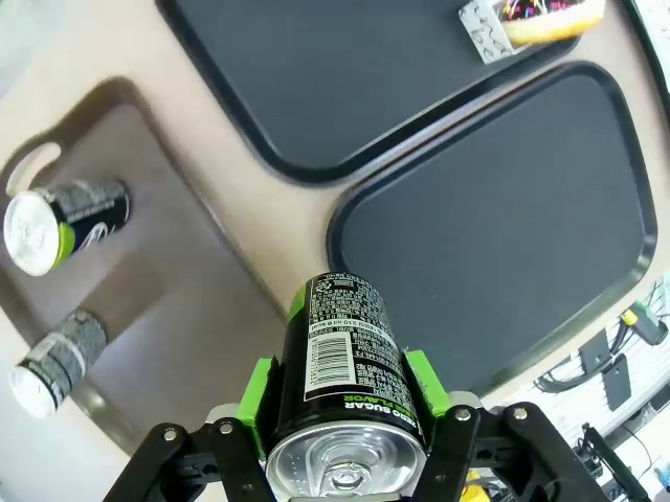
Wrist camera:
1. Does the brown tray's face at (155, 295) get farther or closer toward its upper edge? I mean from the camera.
closer
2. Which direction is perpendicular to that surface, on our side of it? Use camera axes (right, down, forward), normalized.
x=0.06, y=0.31, z=-0.95
